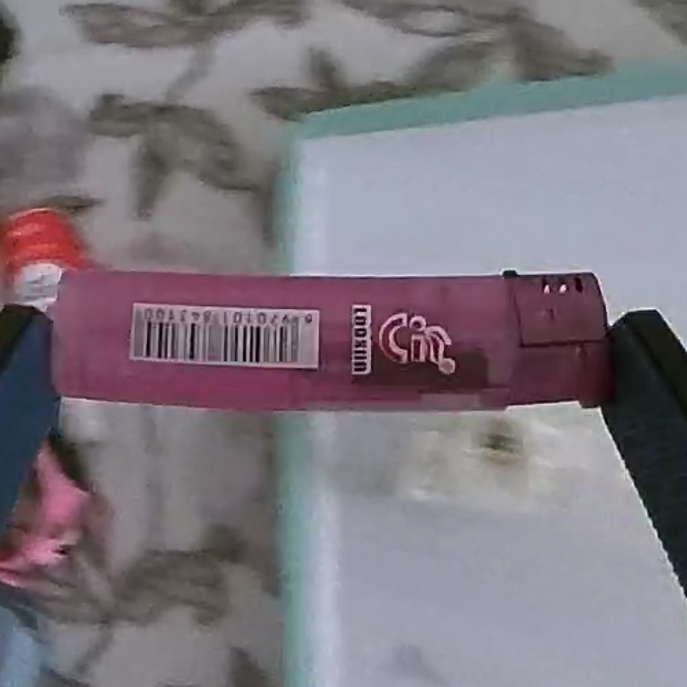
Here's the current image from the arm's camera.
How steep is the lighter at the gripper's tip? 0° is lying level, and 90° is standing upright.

6 deg

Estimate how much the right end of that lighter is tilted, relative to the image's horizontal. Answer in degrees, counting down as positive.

2

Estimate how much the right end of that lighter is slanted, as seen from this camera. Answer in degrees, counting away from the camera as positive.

-4

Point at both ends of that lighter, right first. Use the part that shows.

(612, 349) and (44, 325)

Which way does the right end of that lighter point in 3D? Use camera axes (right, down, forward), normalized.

x=1.00, y=0.04, z=-0.05

